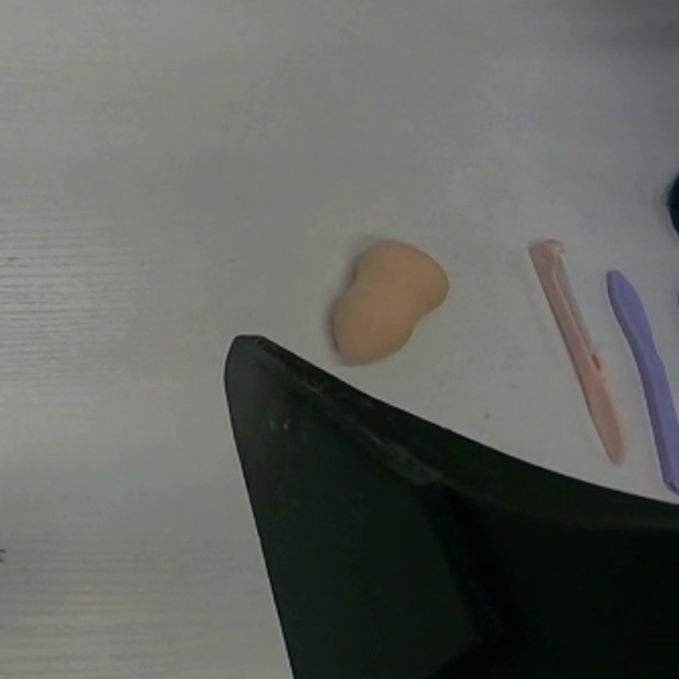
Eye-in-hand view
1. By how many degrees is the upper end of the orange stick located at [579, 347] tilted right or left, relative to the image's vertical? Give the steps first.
Ends: upper [539, 240]; lower [622, 462]
Result: 21° left
